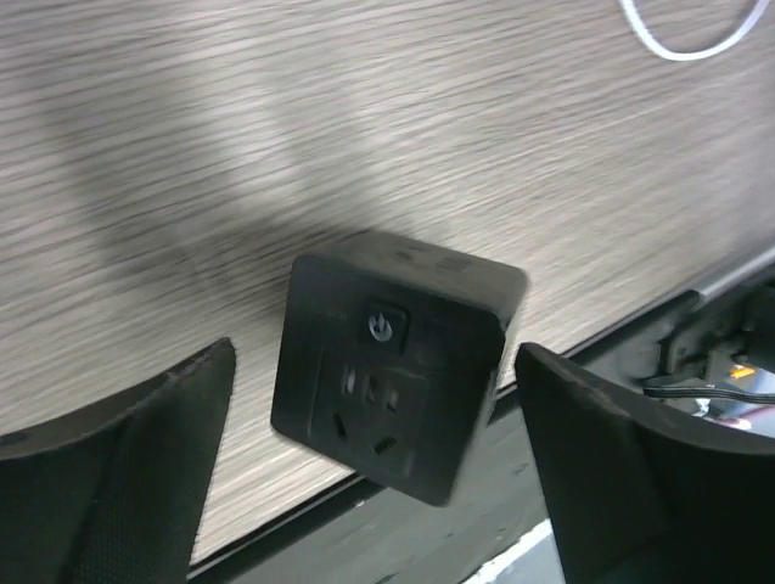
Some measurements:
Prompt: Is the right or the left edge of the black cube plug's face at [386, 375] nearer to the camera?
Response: The right edge.

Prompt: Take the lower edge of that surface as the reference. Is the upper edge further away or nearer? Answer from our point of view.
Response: Nearer.

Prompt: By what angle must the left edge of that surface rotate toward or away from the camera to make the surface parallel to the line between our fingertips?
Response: Turn it 17 degrees toward the camera.

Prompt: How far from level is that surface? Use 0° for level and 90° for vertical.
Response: 47 degrees.

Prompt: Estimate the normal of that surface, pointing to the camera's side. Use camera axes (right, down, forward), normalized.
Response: (-0.29, 0.16, -0.94)

